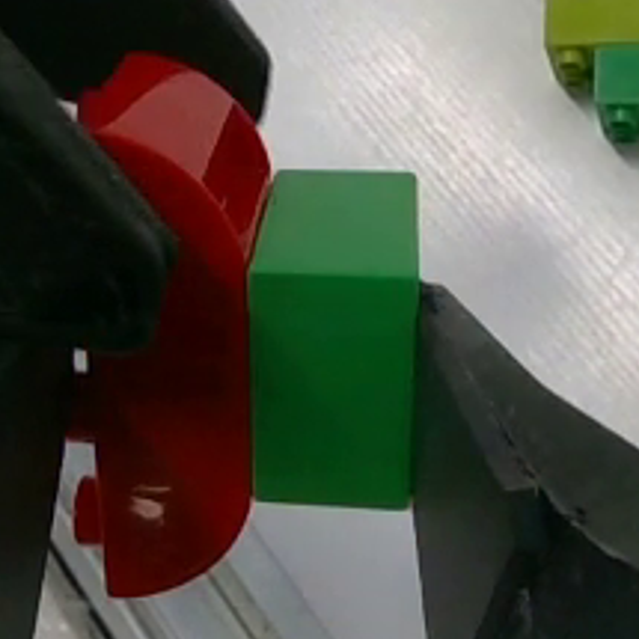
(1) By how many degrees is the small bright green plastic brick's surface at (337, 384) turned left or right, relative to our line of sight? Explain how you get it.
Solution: Normal (right, down, forward): x=-0.03, y=0.47, z=-0.88
Result: 1° left.
